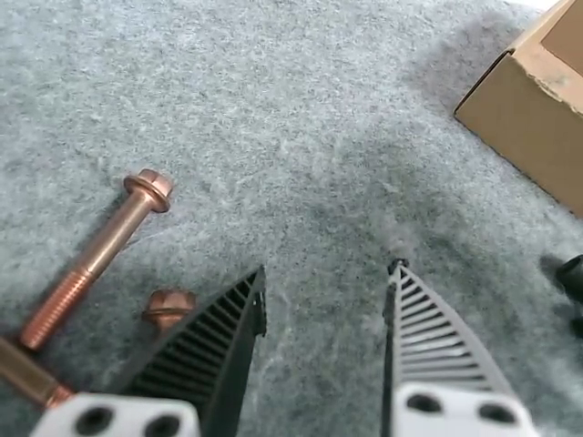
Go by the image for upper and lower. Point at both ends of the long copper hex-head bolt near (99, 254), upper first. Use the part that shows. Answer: (160, 174) and (28, 347)
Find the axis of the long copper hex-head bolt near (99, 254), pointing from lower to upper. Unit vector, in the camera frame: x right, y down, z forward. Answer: [0.40, -0.78, 0.48]
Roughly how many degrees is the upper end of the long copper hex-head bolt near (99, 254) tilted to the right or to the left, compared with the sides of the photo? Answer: Right by 38°
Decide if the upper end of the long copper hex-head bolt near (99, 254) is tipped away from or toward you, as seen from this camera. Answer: Away
